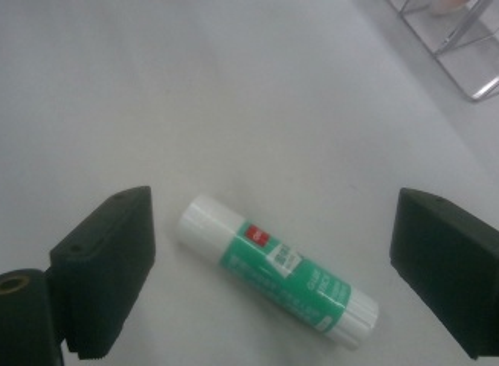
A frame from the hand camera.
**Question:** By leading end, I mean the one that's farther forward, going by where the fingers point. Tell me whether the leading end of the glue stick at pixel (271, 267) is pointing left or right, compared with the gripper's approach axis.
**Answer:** Left.

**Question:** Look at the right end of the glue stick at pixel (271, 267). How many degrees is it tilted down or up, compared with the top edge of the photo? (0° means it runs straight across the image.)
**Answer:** 34° down.

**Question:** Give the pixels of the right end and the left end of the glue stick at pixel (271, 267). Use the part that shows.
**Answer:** (370, 333) and (184, 209)

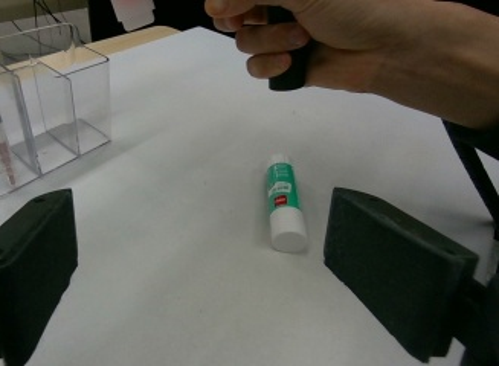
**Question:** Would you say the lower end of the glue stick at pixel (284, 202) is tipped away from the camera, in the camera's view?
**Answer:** No.

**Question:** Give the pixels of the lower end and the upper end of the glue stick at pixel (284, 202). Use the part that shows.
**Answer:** (292, 252) and (276, 154)

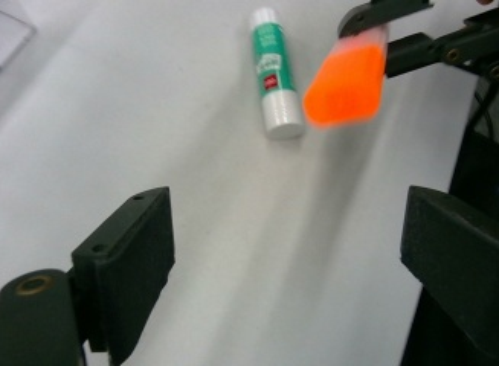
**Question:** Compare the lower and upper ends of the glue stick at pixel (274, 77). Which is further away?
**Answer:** Upper.

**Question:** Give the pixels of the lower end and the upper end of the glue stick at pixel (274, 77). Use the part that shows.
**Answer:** (286, 139) and (261, 8)

